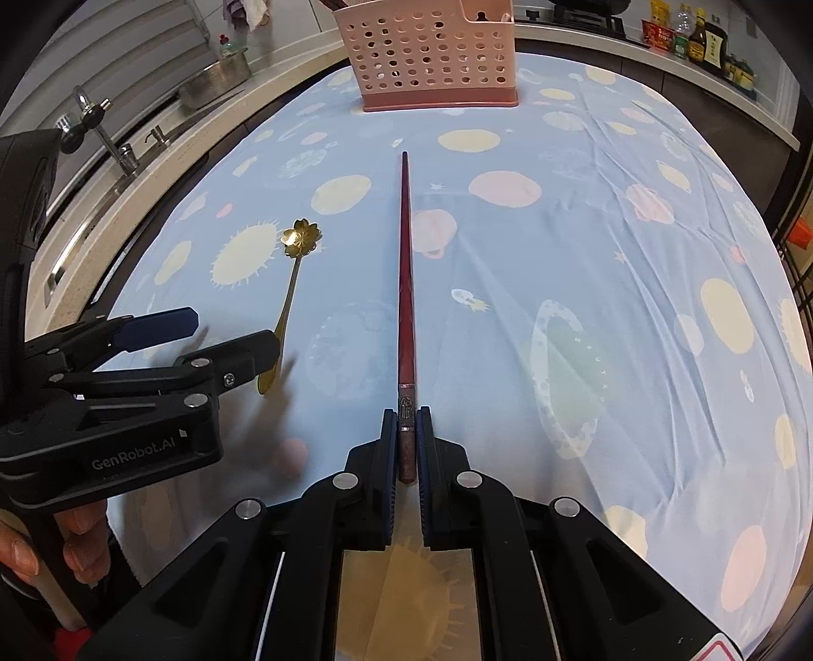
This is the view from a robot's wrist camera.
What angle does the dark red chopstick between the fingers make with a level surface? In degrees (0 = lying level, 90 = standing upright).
2 degrees.
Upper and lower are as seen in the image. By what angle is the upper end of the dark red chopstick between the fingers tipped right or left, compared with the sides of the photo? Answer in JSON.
{"direction": "left", "degrees": 1}
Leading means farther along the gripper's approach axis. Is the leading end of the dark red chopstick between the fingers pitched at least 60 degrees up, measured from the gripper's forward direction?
No.
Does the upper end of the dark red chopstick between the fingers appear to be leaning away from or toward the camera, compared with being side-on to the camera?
Away.
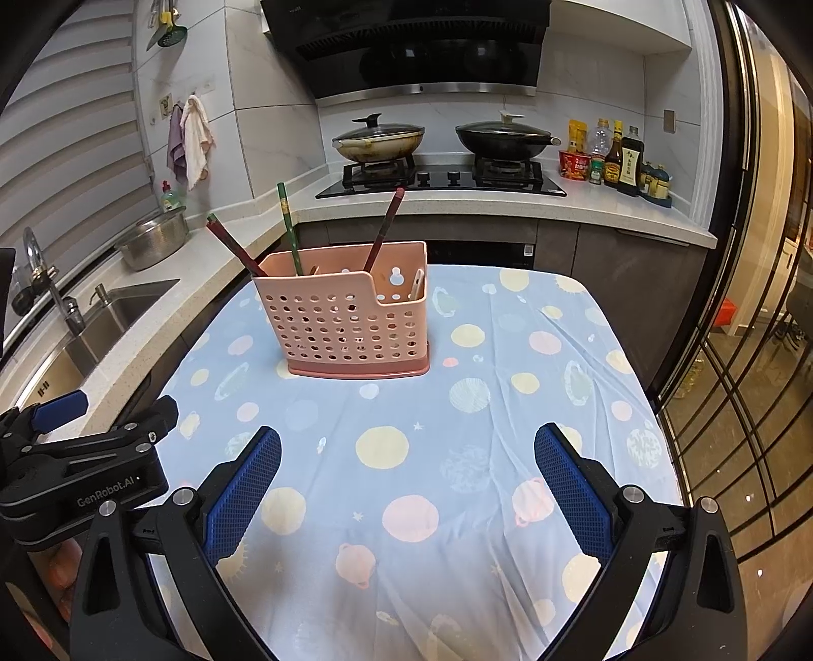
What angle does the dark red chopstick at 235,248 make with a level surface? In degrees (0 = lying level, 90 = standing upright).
68 degrees.
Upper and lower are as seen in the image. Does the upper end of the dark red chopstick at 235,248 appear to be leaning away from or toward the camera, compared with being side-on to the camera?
Toward.
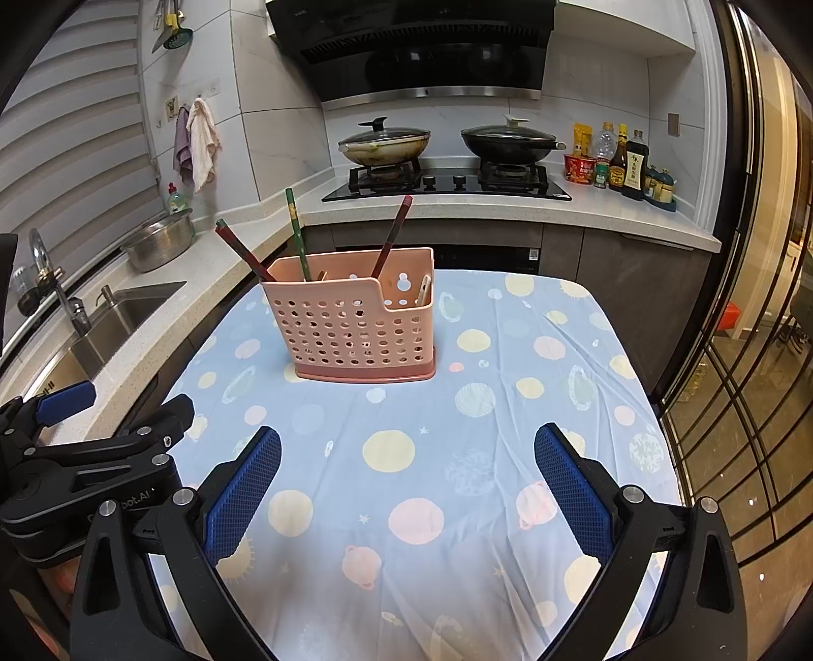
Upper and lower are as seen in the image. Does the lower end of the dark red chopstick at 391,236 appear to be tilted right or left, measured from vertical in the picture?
Left.
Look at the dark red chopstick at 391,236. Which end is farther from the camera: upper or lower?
The lower end.
